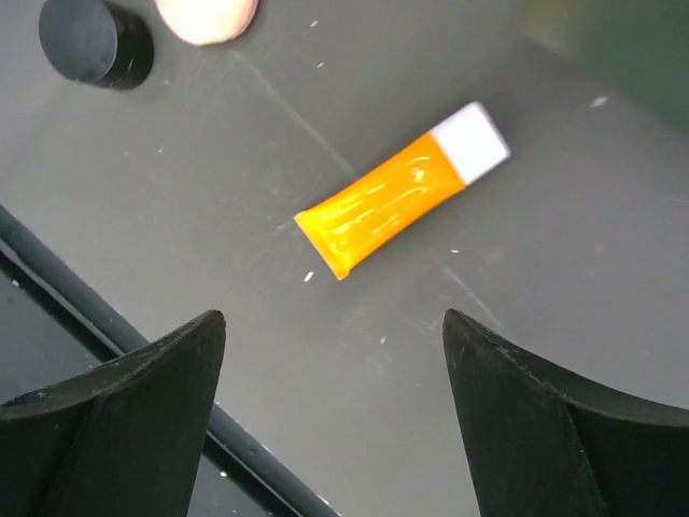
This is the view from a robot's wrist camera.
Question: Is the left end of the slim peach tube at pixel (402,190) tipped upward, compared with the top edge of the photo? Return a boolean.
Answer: False

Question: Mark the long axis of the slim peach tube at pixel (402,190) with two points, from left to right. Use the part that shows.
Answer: (317,250) and (495,124)

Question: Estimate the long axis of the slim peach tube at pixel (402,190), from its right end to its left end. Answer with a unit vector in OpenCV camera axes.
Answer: (-0.79, 0.54, 0.30)

